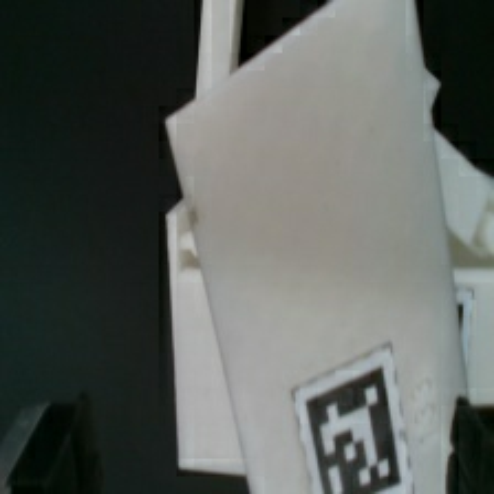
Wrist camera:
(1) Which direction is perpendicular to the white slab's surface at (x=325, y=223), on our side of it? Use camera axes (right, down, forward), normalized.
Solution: [-0.10, 0.30, -0.95]
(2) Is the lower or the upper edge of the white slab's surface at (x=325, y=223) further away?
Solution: lower
